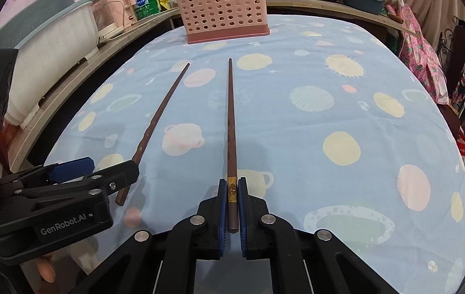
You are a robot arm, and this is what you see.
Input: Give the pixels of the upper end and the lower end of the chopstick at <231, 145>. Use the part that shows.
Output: <230, 58> and <233, 232>
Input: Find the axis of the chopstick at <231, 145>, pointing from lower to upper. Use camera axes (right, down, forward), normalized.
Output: x=-0.02, y=-0.77, z=0.64
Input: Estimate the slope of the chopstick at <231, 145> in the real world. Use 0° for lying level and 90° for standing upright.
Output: 3°
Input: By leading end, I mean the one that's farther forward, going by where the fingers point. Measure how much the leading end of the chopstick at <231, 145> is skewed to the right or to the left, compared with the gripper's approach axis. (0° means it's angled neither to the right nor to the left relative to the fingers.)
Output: Left by 1°
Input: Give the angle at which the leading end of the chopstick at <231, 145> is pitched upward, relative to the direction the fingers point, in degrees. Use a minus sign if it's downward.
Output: 33
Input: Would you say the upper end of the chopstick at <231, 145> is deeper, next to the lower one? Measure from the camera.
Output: Yes
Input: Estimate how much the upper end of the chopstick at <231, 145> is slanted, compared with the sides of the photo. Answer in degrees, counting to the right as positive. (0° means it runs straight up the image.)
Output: -1
